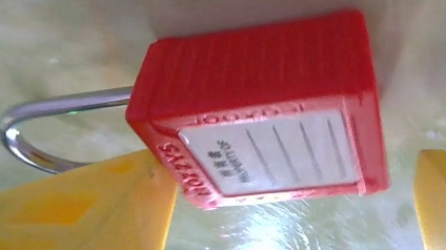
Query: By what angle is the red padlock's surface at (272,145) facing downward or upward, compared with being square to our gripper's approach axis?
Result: down by 11 degrees
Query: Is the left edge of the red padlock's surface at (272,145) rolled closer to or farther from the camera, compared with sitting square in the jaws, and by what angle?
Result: closer by 1 degree
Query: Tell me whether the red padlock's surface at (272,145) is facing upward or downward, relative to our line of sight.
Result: down
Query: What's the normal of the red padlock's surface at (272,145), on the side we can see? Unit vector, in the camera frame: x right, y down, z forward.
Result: (-0.10, 0.82, -0.56)
